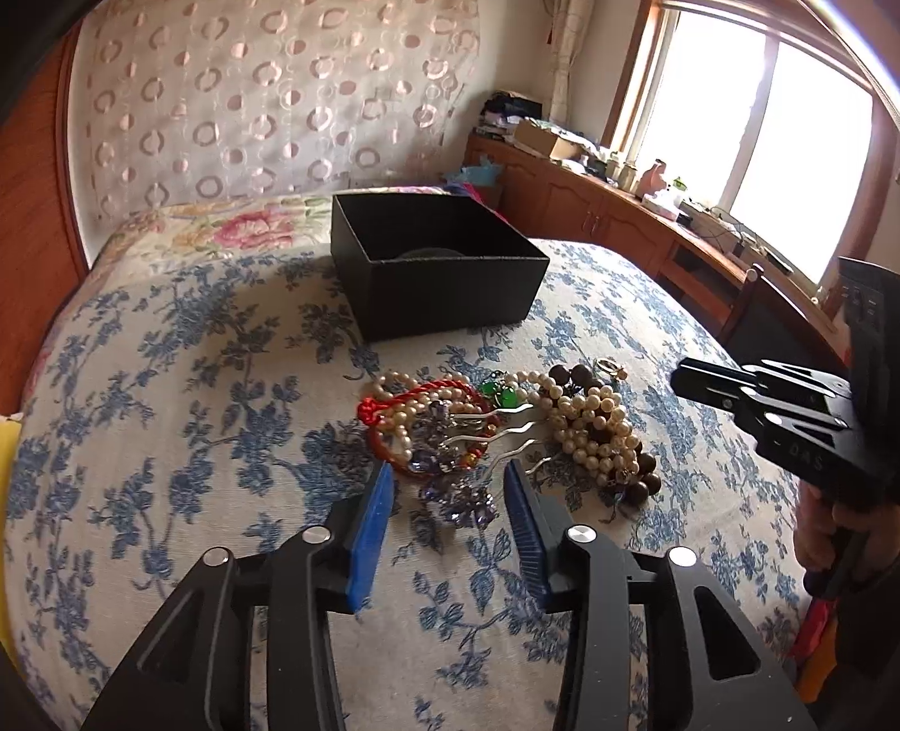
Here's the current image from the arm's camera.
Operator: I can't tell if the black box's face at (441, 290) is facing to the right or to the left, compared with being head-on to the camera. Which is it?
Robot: right
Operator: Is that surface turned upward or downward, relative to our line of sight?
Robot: down
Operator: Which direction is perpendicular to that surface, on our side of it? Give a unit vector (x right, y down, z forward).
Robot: x=0.41, y=0.70, z=-0.59
